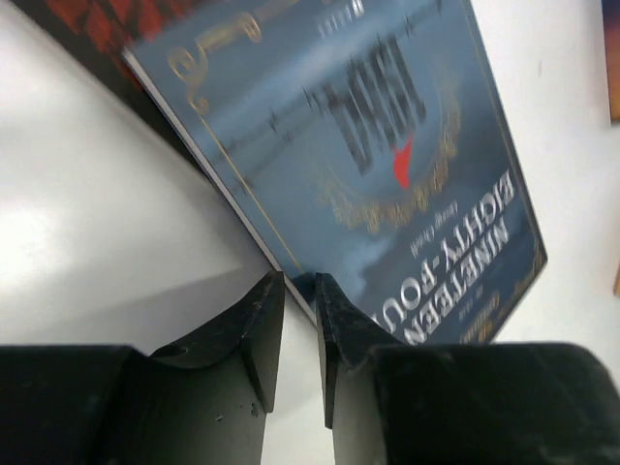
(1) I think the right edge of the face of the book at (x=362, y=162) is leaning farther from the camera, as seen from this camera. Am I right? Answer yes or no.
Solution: Yes.
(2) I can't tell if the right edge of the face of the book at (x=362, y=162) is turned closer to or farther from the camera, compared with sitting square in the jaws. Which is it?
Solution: Farther.
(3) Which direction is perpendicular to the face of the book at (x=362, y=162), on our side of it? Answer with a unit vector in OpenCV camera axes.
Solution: (0.49, 0.11, -0.86)
